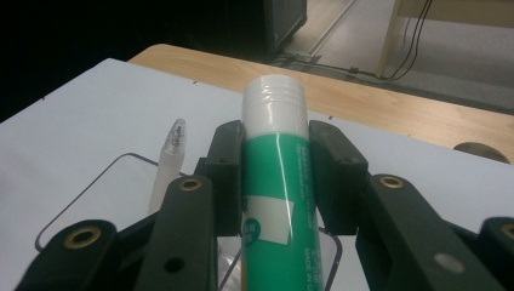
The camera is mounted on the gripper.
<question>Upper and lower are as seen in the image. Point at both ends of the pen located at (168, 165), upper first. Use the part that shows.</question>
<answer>(184, 120) and (150, 214)</answer>
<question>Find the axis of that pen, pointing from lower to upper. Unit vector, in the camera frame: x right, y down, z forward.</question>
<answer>(0.42, -0.79, -0.44)</answer>
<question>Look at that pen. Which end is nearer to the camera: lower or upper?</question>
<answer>upper</answer>
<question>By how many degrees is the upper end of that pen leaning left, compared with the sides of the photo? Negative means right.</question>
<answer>-20</answer>
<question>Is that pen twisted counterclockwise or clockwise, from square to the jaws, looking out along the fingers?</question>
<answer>clockwise</answer>
